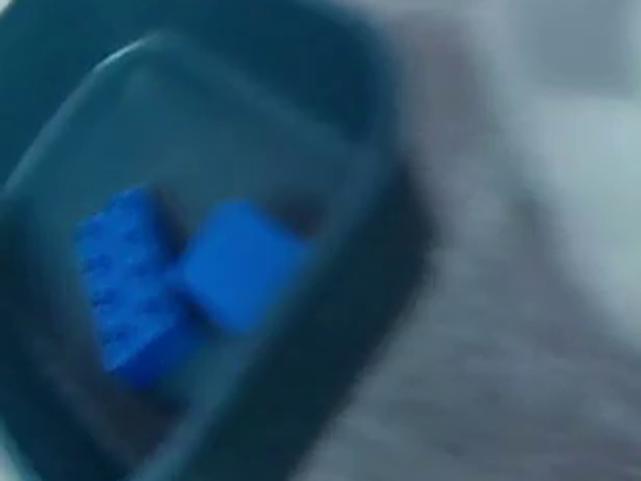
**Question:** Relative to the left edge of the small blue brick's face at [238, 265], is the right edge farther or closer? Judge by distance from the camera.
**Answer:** closer

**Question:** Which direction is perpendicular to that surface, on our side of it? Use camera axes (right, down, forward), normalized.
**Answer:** [-0.37, -0.43, -0.82]

